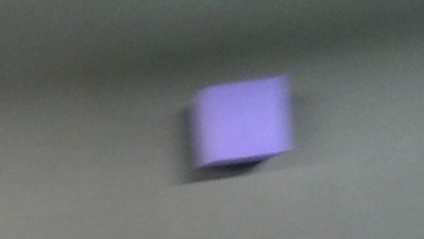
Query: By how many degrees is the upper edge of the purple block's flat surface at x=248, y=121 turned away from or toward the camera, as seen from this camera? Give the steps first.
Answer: Normal (right, down, forward): x=0.20, y=-0.15, z=-0.97
Result: away by 8 degrees
